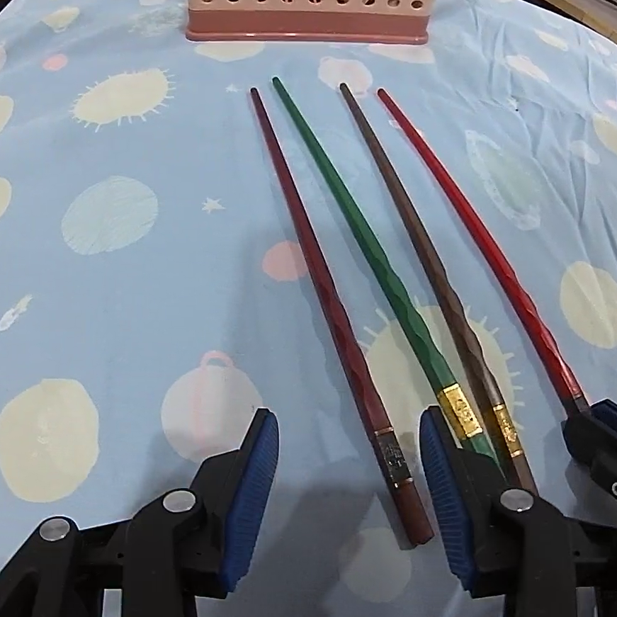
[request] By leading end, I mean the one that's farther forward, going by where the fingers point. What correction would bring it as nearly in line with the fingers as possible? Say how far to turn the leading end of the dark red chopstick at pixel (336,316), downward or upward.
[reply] turn it down by 46 degrees
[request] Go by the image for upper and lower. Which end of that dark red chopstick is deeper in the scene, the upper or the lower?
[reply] upper
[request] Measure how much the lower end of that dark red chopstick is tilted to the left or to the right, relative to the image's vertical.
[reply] right by 21 degrees
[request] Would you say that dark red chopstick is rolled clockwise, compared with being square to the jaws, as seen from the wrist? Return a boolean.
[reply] false
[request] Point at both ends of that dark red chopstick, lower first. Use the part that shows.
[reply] (423,543) and (252,88)
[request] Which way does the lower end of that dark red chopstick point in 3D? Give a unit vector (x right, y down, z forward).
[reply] (0.29, 0.83, -0.47)
